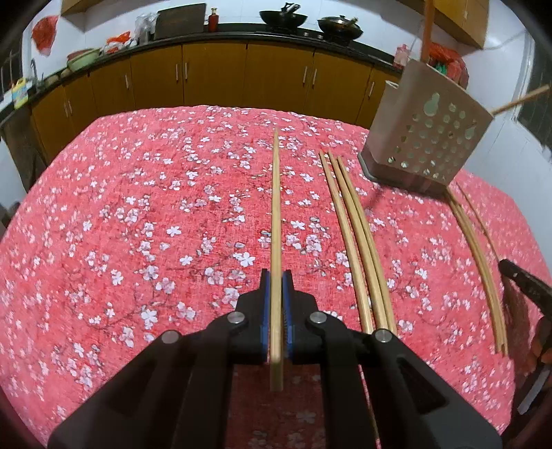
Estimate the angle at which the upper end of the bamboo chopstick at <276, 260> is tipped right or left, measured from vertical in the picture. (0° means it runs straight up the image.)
0 deg
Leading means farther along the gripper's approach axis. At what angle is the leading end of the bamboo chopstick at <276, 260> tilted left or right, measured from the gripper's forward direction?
0 deg
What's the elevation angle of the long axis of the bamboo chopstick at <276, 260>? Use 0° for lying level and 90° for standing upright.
4 deg
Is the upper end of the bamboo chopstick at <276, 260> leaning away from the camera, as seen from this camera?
Yes
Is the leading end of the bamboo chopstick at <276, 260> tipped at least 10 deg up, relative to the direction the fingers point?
Yes
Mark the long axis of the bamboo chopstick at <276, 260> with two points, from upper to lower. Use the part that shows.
<275, 128> and <276, 391>
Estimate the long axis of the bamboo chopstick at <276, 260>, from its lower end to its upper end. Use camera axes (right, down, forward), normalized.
(0.00, -0.74, 0.67)
